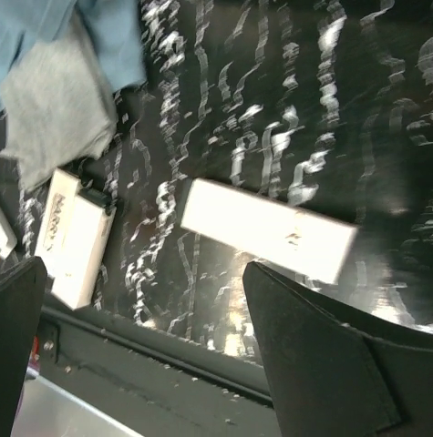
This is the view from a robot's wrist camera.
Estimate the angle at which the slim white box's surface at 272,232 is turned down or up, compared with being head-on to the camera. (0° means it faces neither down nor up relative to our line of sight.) down by 7 degrees
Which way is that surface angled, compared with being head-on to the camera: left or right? left
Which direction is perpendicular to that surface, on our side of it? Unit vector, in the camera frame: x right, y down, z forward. [-0.40, 0.08, -0.91]
